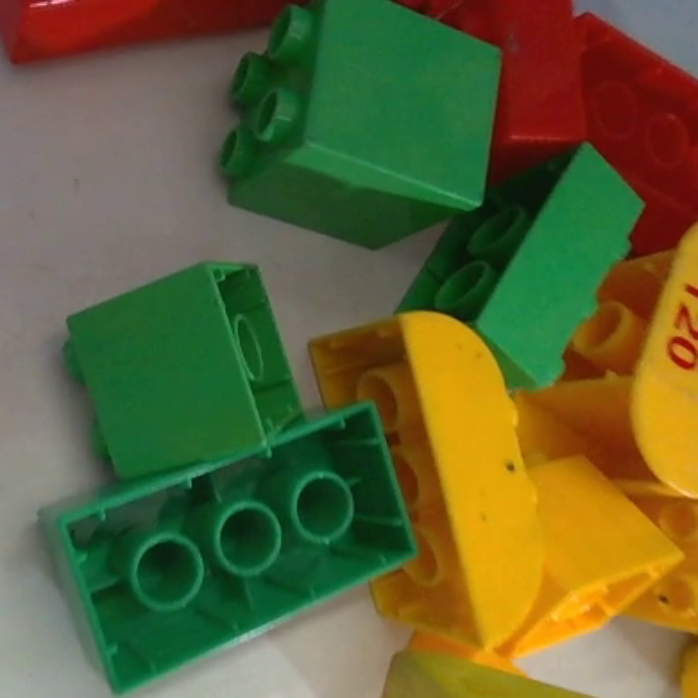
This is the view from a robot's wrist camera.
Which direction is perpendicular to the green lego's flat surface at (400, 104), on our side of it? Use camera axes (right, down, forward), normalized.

(0.56, -0.13, -0.82)

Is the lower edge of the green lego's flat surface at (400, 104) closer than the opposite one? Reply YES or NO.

YES

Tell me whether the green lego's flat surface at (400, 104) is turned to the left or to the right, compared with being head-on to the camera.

To the right

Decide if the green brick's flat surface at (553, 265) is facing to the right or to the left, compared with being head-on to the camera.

To the right

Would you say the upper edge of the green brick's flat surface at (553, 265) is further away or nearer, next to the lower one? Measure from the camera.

Further away

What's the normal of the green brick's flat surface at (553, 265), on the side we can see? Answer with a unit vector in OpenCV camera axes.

(0.56, -0.12, -0.82)

